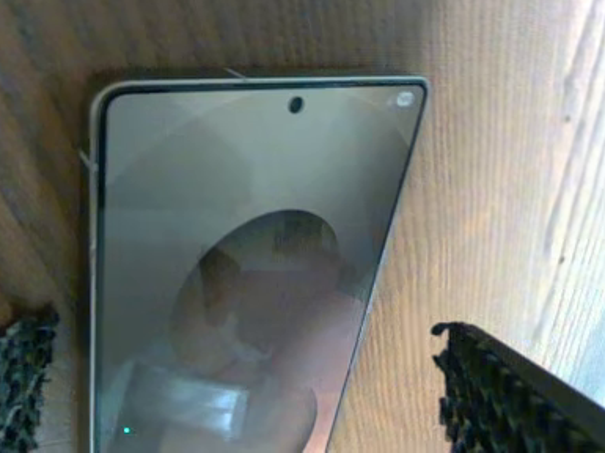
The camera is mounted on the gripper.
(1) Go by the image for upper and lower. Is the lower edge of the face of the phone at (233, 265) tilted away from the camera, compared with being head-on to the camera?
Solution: Yes.
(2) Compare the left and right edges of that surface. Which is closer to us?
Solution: Left.
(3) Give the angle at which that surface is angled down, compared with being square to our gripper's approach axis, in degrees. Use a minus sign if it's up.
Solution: 2
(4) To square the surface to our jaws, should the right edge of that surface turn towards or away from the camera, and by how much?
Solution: Turn it 34° towards the camera.
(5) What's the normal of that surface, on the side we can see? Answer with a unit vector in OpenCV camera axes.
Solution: (0.62, 0.47, -0.62)
